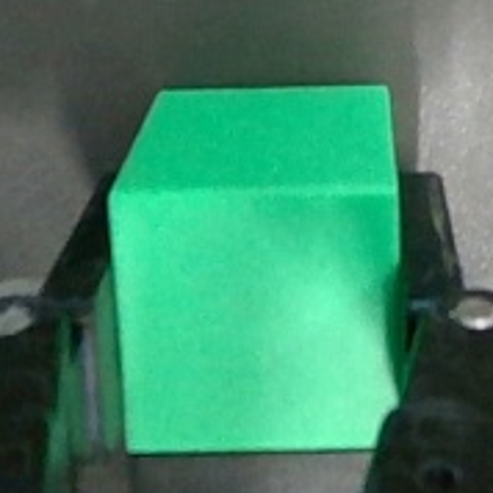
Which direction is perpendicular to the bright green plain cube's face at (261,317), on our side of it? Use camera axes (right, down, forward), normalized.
[-0.07, 0.35, -0.93]
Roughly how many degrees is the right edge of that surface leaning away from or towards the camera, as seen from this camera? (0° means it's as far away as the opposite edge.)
4 degrees towards the camera.
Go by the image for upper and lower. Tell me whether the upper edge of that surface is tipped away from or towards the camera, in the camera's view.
Towards the camera.
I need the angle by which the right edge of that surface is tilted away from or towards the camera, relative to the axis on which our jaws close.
1 degree away from the camera.
